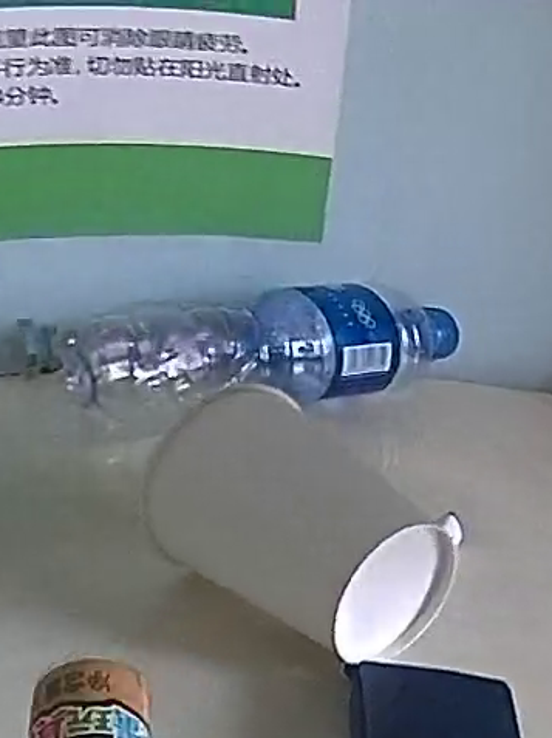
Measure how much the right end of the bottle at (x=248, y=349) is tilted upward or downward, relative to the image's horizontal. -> 7° up
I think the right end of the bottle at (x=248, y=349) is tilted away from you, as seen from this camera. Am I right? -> Yes
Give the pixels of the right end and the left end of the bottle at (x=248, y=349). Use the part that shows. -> (x=459, y=333) and (x=38, y=385)
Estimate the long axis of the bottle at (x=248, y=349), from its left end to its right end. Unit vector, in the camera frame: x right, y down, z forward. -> [0.85, -0.14, 0.50]
